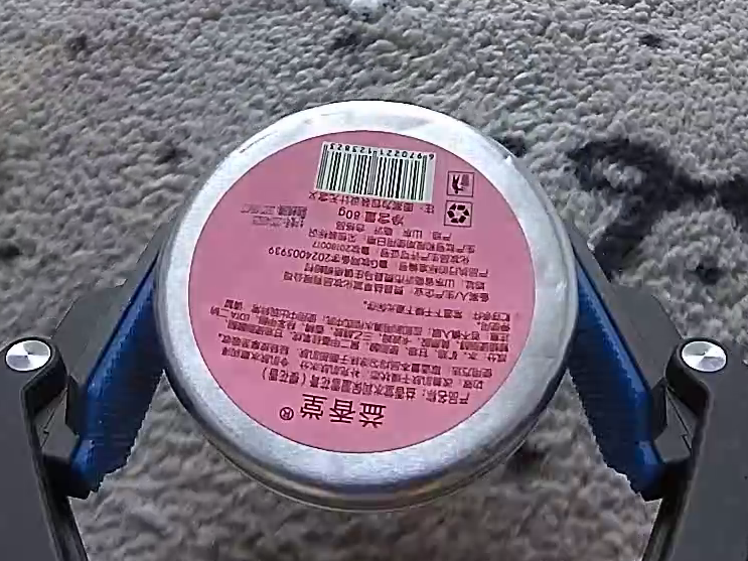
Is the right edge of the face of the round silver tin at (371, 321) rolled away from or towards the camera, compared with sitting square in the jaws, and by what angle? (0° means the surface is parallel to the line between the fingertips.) 4 degrees towards.
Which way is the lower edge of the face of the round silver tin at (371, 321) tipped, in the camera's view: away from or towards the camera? Towards.
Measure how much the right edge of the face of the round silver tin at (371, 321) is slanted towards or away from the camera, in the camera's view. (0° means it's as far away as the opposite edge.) 3 degrees towards.
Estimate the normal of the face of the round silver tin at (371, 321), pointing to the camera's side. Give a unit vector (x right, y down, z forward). x=-0.05, y=-0.30, z=-0.95
